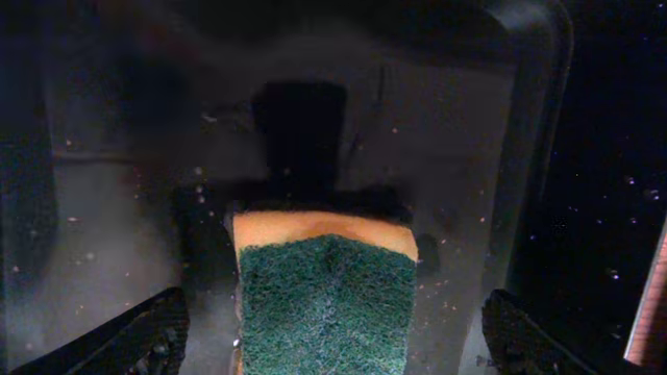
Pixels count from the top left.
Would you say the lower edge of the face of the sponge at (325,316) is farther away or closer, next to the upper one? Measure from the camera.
farther away
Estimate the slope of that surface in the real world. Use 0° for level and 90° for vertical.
5 deg
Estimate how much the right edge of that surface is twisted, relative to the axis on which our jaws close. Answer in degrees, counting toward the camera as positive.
-10
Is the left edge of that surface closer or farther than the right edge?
closer
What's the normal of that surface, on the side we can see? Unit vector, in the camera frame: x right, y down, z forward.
x=0.17, y=0.12, z=-0.98
